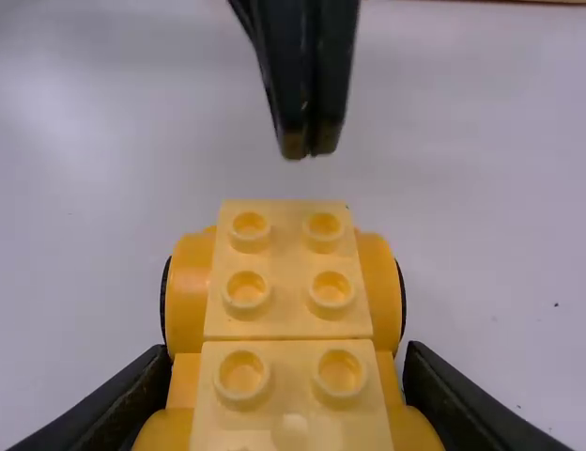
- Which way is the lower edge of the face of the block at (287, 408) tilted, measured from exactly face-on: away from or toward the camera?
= Toward.
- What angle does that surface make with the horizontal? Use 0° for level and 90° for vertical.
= 3°.
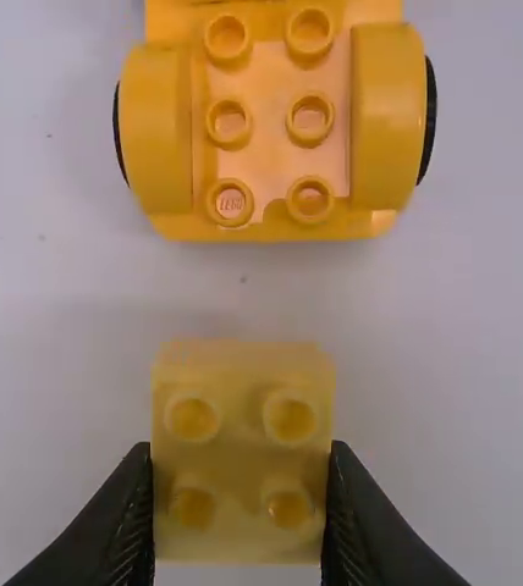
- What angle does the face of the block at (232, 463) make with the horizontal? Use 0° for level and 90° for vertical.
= 4°.
